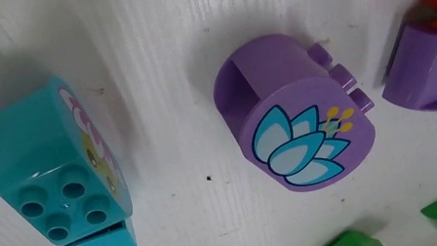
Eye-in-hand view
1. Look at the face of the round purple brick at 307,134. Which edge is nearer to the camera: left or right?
left
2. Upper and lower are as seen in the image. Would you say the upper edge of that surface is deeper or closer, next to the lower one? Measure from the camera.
closer
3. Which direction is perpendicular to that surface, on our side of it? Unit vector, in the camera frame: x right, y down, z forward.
(0.33, 0.57, -0.76)
